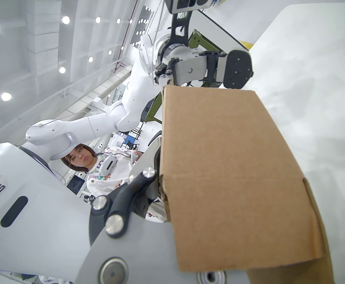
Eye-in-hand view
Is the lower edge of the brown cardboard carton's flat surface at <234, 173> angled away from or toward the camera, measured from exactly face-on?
Toward the camera
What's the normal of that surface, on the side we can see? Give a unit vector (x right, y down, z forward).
(0.06, -0.56, -0.83)
